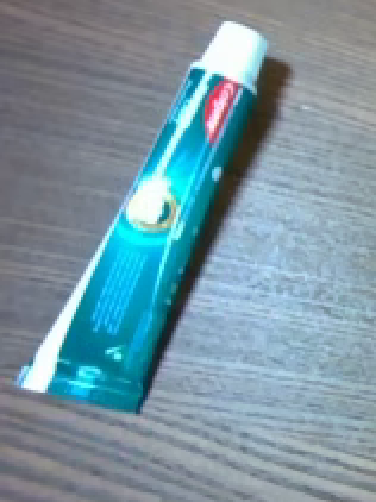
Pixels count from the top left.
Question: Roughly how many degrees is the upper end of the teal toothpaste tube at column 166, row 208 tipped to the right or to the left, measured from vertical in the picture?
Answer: Right by 24 degrees

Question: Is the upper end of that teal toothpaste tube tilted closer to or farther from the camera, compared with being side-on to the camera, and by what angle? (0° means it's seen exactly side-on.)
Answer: Farther by 4 degrees

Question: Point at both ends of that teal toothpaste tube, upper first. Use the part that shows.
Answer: column 248, row 28 and column 78, row 402

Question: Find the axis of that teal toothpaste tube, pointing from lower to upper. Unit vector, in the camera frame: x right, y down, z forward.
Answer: [0.35, -0.94, 0.04]

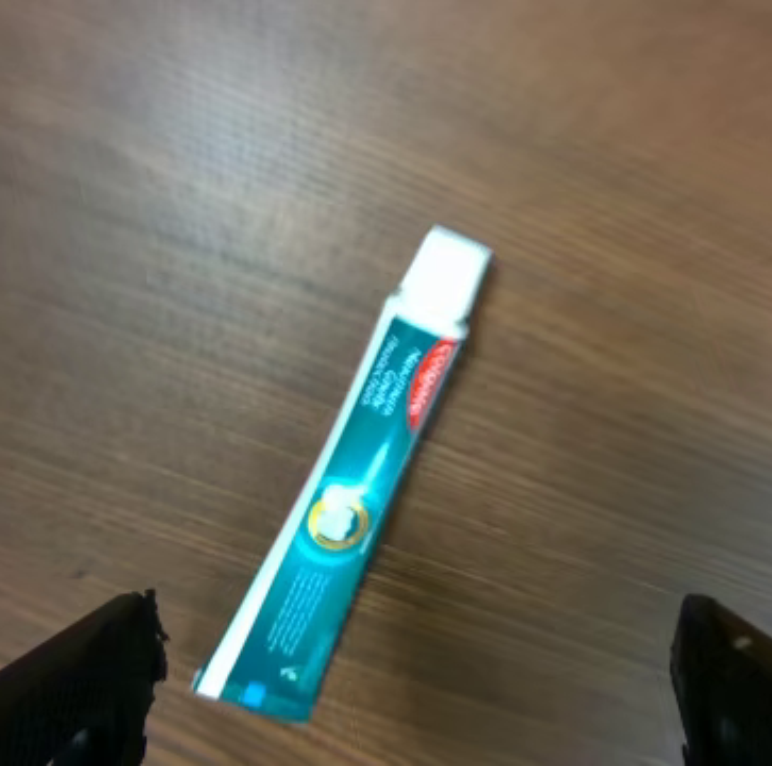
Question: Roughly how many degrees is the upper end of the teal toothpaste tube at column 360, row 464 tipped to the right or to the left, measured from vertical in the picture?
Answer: Right by 24 degrees

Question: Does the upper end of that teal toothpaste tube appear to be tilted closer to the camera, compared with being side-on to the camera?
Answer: Yes

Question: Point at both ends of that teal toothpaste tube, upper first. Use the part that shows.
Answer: column 463, row 236 and column 247, row 716

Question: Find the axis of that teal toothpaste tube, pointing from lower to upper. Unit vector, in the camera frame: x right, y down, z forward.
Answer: [0.39, -0.88, -0.25]

